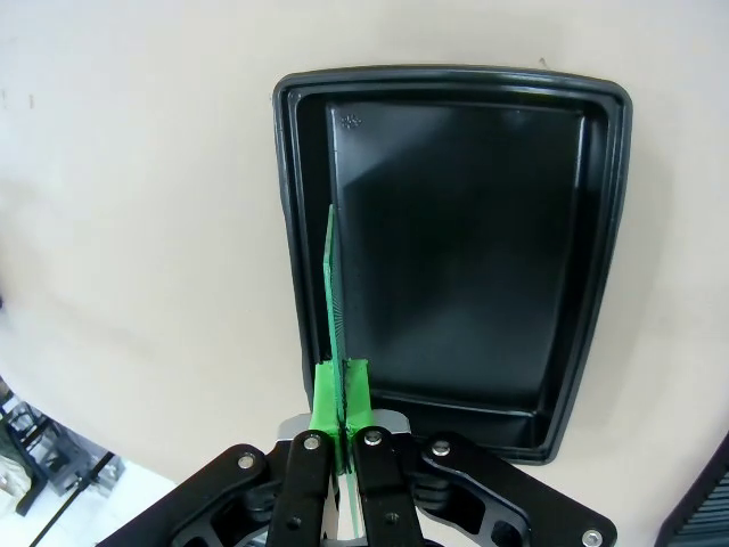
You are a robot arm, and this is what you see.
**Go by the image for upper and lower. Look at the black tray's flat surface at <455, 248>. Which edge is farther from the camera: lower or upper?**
The lower edge.

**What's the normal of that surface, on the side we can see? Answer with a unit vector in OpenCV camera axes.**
[-0.28, 0.40, -0.87]

